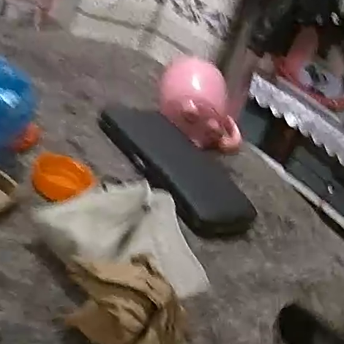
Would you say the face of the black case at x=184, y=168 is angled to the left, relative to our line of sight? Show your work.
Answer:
Normal (right, down, forward): [0.42, -0.80, -0.44]
Result: no
